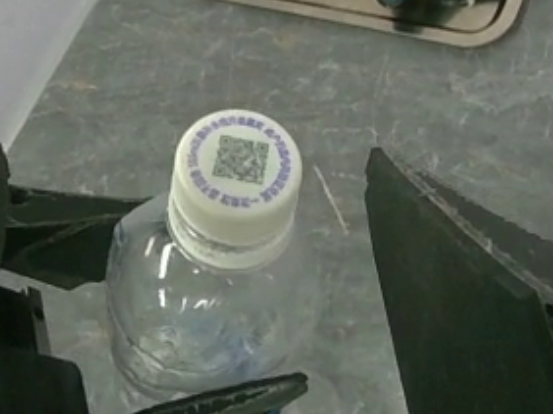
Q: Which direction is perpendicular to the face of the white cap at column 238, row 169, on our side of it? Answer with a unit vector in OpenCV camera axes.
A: x=0.05, y=-0.46, z=-0.89
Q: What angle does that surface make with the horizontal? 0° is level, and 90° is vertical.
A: 27 degrees.
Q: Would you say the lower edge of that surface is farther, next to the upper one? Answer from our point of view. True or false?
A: False.
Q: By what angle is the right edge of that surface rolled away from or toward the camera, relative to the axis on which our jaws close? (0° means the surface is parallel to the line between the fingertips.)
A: 2 degrees toward.
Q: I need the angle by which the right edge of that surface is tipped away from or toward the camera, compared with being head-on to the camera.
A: 1 degree away.
